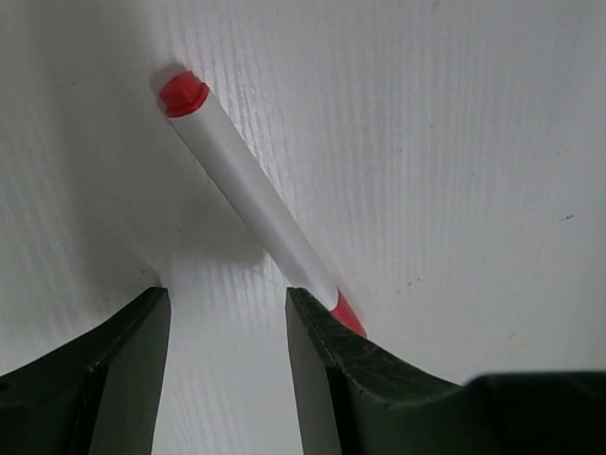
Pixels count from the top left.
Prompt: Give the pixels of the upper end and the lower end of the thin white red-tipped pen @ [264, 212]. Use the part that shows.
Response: [168, 81] and [359, 340]

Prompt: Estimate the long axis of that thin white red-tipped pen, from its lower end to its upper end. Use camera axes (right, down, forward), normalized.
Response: (-0.47, -0.68, -0.57)

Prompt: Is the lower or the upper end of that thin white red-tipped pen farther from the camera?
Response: The lower end

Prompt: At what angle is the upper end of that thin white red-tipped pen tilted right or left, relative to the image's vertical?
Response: 36 degrees left

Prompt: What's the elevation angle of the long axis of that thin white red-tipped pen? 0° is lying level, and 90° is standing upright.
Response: 3 degrees

